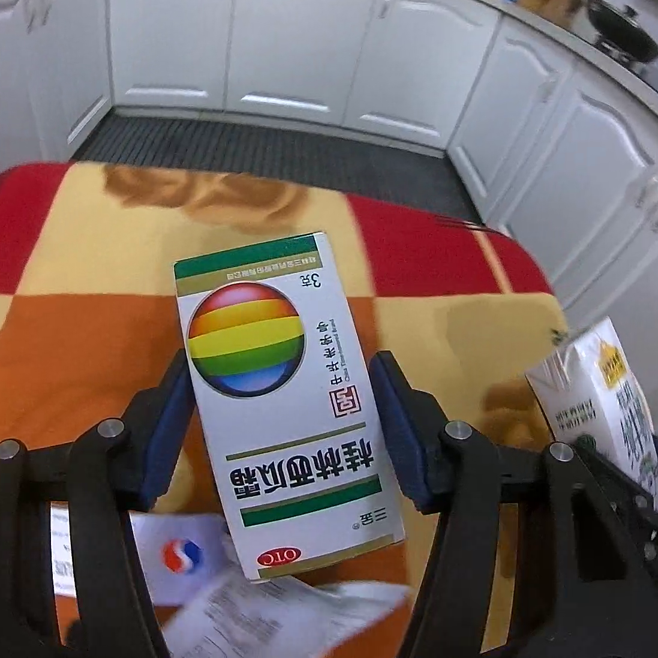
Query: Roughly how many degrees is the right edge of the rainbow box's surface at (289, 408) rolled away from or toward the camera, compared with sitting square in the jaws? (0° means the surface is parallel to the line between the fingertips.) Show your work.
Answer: Normal (right, down, forward): (0.15, -0.22, -0.96)
Line between the fingertips: (0.99, -0.01, 0.13)
Result: 1° away from the camera
